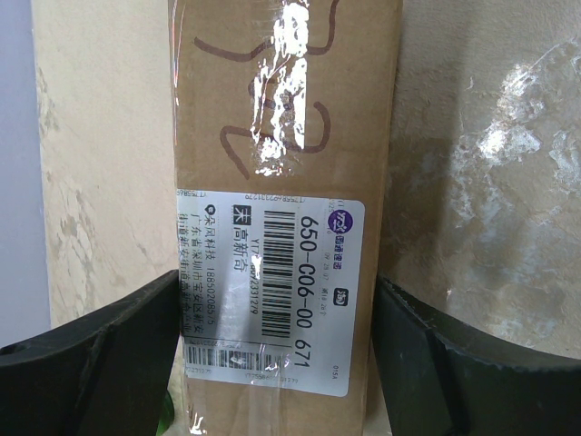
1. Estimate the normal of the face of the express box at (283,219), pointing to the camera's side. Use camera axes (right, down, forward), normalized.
(-0.11, 0.19, -0.98)
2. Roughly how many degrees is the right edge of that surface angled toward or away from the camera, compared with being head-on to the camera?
8 deg toward
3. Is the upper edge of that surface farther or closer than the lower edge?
closer
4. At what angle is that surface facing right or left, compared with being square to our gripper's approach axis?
8 deg left
